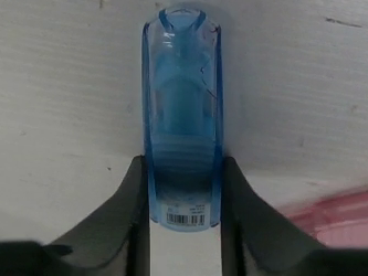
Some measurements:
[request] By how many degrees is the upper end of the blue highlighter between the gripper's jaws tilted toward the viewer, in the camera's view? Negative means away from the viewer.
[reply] 31
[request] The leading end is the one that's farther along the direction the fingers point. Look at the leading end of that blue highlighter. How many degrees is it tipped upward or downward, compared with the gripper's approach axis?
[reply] upward by 67 degrees
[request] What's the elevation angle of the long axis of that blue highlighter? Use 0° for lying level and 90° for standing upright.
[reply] 12 degrees
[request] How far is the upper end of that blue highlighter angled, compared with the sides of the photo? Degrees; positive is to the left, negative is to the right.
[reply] 1
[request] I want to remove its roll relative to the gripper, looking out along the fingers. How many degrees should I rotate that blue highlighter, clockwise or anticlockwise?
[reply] 0 degrees
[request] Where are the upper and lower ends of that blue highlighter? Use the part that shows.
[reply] (181, 7) and (185, 231)
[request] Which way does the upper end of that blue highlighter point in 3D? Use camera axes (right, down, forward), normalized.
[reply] [-0.02, -0.85, -0.52]
